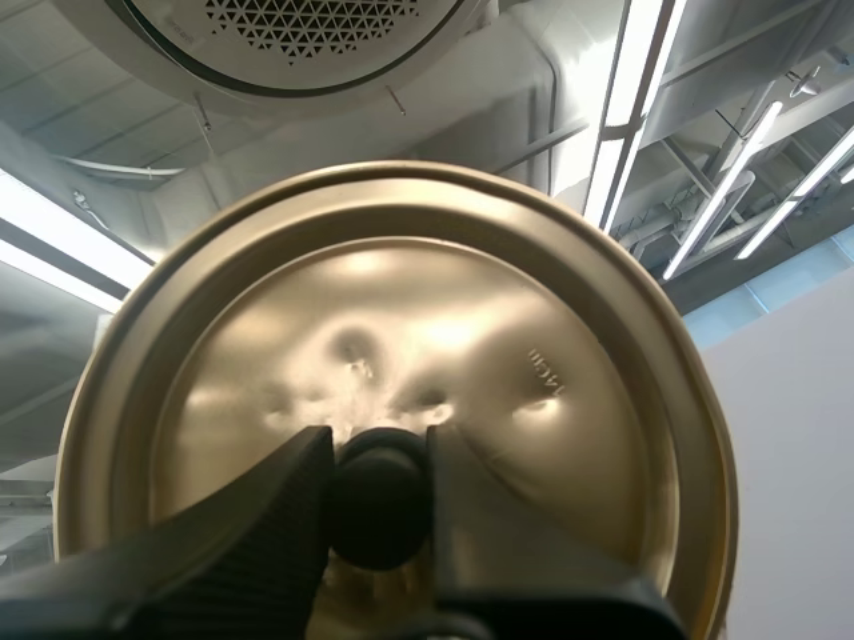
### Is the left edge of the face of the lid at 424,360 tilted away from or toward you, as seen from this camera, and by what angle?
away by 4°

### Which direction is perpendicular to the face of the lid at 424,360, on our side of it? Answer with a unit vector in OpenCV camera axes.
(-0.06, -0.11, -0.99)

